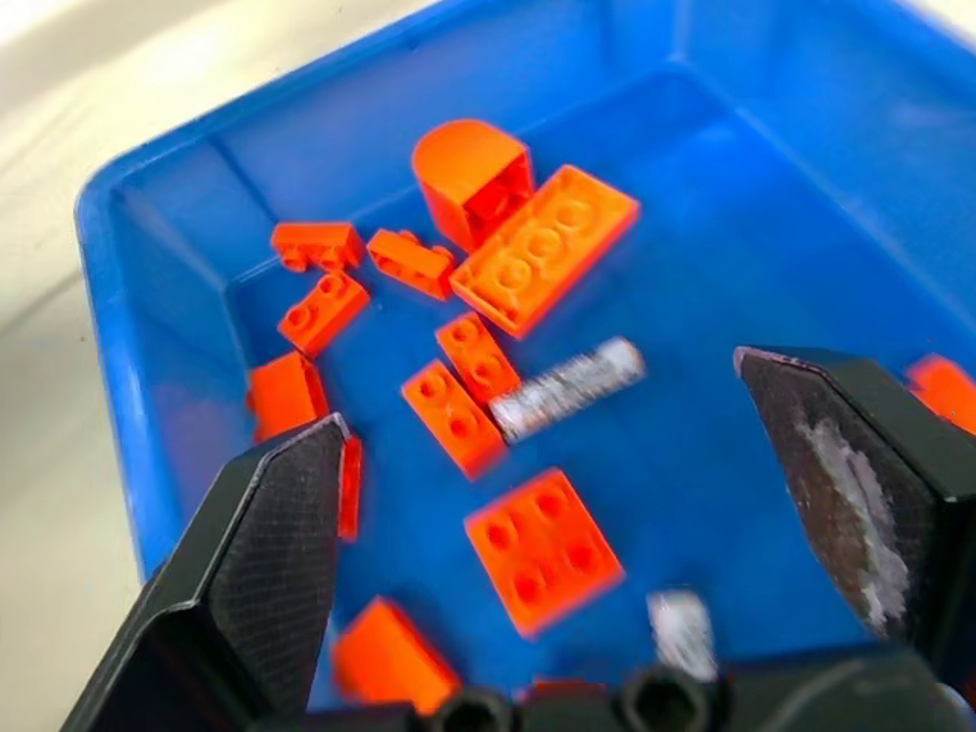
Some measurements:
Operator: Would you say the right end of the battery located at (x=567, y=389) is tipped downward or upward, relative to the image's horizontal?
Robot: Up.
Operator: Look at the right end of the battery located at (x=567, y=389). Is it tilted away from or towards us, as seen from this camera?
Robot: Away.
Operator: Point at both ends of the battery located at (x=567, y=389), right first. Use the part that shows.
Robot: (x=640, y=354) and (x=497, y=424)
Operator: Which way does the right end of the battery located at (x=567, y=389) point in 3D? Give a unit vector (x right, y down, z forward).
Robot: (0.90, -0.43, 0.10)
